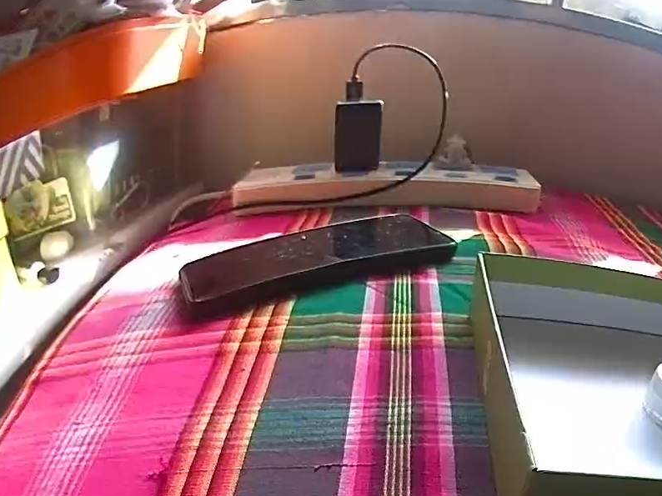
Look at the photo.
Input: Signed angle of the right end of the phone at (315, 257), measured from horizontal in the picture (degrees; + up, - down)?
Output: 14
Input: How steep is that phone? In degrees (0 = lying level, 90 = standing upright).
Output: 0°
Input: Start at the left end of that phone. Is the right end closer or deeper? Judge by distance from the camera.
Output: deeper
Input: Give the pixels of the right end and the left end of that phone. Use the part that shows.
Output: (453, 232) and (181, 298)
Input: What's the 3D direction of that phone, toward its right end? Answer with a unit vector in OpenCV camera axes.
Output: (0.92, -0.18, 0.34)
